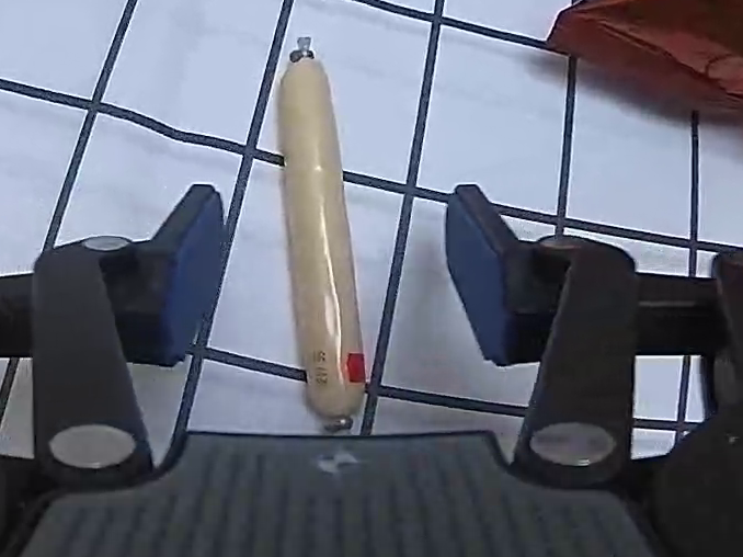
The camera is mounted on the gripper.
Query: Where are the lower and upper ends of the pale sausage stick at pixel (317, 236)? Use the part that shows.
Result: (335, 430) and (300, 40)
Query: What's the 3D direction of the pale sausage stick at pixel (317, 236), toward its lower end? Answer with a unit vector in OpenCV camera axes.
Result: (0.11, 0.98, -0.17)
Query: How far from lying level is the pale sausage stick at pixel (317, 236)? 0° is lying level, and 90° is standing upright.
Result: 1°
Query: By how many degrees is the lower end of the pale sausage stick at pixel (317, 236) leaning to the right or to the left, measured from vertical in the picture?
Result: 5° to the right
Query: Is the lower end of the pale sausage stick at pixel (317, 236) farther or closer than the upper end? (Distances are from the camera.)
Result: closer
